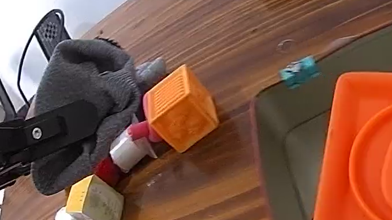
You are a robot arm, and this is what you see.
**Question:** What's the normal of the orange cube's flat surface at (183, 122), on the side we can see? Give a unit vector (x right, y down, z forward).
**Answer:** (0.12, 0.59, -0.80)

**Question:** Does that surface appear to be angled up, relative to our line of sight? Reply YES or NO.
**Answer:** NO

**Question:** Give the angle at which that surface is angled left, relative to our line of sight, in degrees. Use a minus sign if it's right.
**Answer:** -7

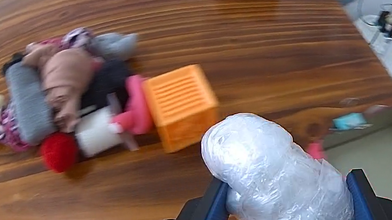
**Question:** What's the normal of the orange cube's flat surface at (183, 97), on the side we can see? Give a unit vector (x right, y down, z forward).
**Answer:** (-0.05, -0.55, -0.83)

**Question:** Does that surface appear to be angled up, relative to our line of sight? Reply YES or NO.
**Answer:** YES

